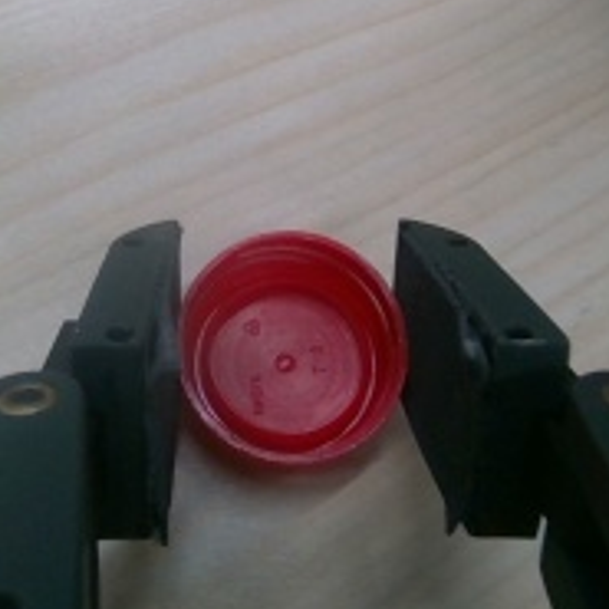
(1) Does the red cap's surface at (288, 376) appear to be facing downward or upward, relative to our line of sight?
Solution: Up.
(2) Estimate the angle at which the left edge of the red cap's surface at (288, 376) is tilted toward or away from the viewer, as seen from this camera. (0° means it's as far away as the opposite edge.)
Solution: 8° toward.
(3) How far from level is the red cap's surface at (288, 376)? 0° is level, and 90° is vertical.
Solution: 2°.
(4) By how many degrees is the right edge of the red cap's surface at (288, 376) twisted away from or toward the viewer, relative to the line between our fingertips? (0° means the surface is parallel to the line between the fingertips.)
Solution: 2° away.
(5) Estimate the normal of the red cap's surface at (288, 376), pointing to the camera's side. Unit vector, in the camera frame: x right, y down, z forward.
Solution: (0.15, -0.39, -0.91)
